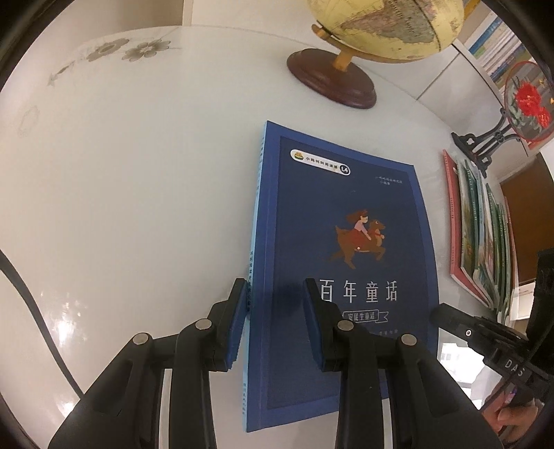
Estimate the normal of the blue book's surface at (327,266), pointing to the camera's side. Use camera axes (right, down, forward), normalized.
x=0.23, y=-0.35, z=-0.91
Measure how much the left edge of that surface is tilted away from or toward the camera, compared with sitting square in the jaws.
12 degrees toward the camera
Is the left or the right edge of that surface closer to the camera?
the left edge
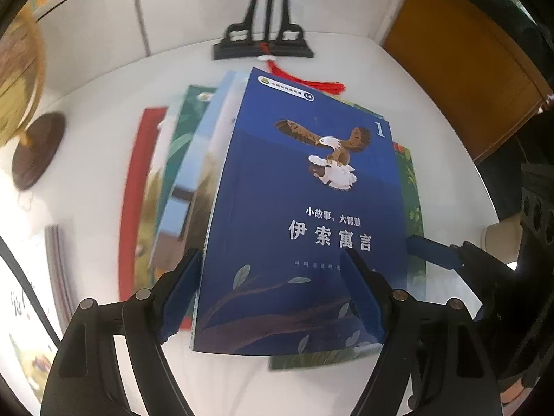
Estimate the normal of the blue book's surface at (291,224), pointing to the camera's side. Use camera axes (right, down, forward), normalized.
x=0.33, y=-0.33, z=-0.88
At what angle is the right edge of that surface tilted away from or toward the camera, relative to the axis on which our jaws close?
17 degrees away from the camera
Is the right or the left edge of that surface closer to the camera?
the left edge
